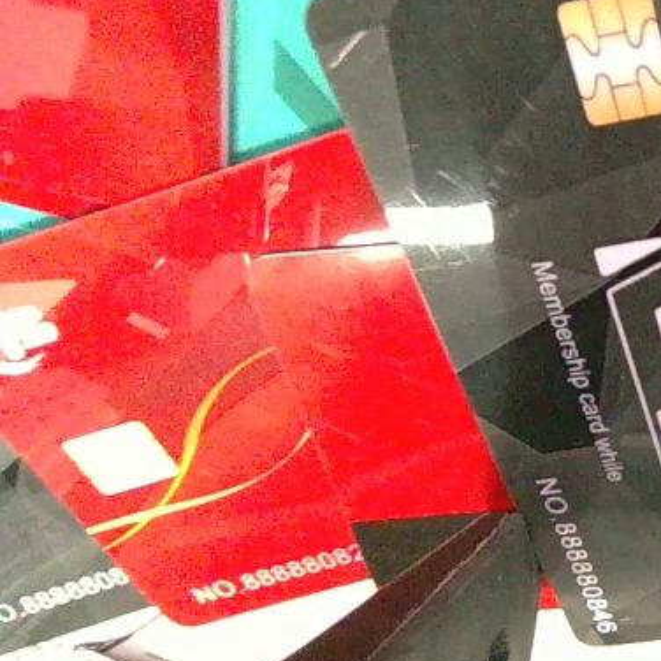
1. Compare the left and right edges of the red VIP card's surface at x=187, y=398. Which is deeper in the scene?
Left.
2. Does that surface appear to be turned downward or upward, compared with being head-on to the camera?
Down.
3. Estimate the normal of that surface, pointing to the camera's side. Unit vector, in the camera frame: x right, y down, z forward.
[-0.44, 0.40, -0.80]
